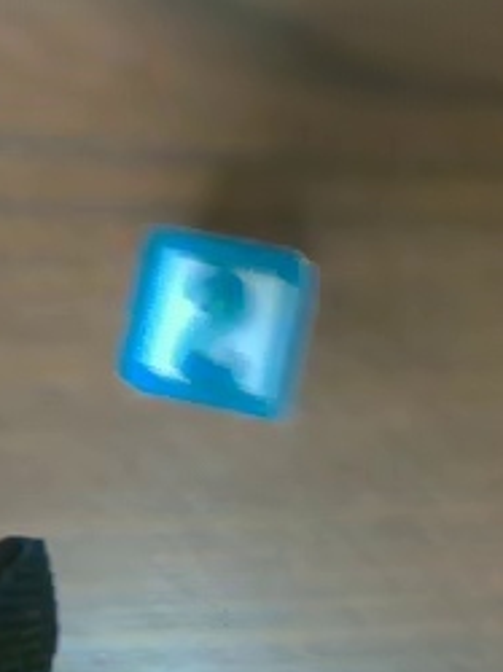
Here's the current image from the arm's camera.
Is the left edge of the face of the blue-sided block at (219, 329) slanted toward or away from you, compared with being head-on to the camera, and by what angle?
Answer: Away from me by 8°.
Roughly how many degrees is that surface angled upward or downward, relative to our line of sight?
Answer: Upward by 2°.
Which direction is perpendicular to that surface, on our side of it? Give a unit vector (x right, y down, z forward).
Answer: [-0.10, -0.02, -0.99]
